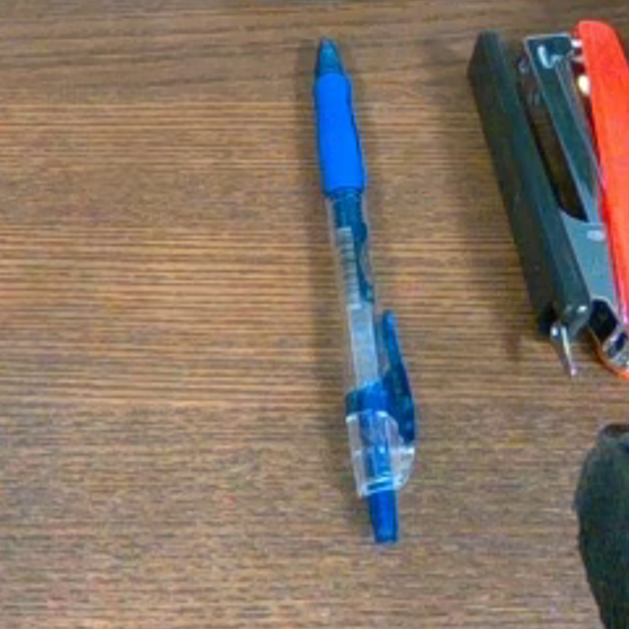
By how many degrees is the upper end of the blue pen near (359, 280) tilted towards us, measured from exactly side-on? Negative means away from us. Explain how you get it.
Ends: upper (322, 40); lower (398, 540)
Axis, lower to upper (right, down, forward): [-0.10, -0.92, 0.38]
Result: -26
